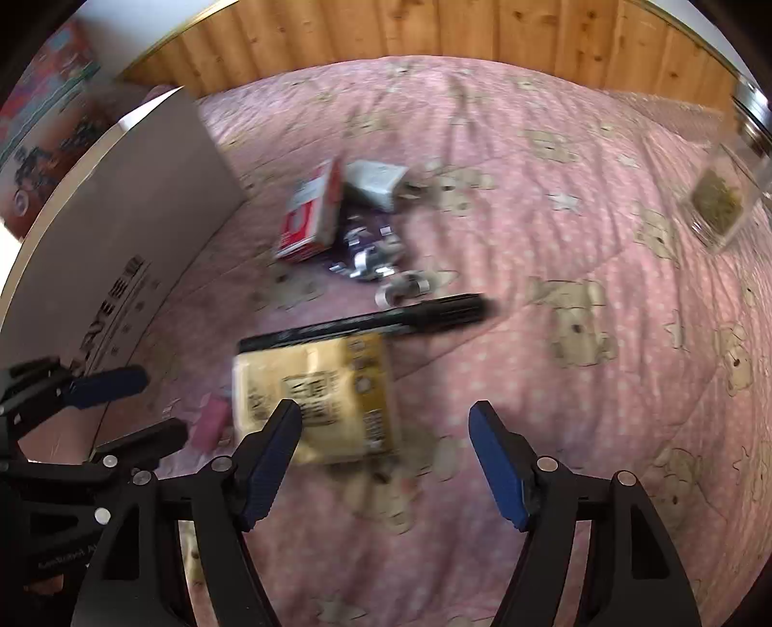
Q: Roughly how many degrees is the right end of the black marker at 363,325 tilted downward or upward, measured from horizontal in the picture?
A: up by 9°
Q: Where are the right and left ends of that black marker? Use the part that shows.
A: 491,305 and 236,345
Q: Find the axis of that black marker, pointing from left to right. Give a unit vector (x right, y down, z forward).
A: (0.99, -0.16, -0.05)
